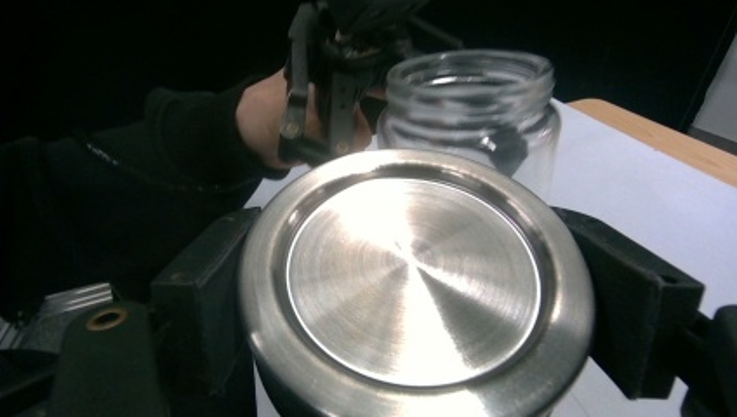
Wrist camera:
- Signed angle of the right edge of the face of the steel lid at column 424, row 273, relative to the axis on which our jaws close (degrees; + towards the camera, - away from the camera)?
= 1
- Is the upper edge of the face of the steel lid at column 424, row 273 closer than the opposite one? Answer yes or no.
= no
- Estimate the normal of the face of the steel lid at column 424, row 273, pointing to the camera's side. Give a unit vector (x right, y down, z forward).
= x=-0.01, y=-0.64, z=-0.77
